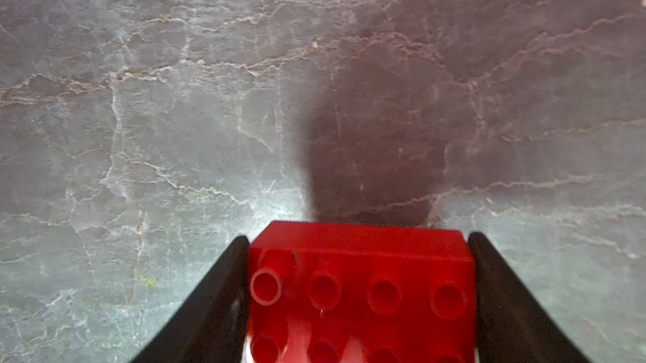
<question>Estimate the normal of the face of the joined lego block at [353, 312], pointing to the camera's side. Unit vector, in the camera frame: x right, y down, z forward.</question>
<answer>(-0.21, 0.16, -0.96)</answer>
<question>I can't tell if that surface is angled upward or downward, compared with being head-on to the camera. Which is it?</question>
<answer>downward</answer>
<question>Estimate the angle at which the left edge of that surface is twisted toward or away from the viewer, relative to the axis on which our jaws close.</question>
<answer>5 degrees away from the viewer</answer>
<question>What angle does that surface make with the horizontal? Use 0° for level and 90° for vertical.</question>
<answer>12 degrees</answer>
